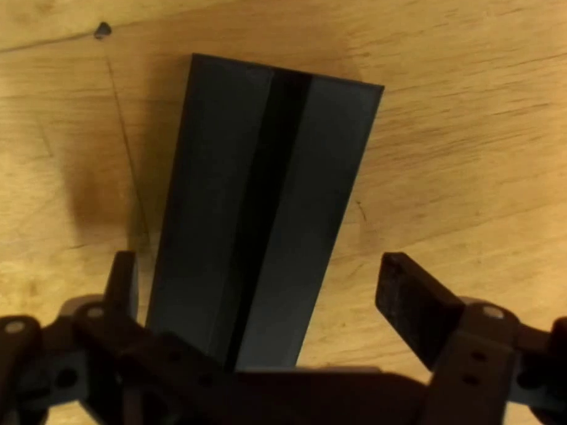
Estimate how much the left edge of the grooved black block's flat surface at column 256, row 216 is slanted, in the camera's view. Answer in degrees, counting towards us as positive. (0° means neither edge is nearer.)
15
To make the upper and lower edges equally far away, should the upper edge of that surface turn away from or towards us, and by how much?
Turn it 22° away from us
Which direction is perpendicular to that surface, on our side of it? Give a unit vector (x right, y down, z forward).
[0.29, 0.35, -0.89]
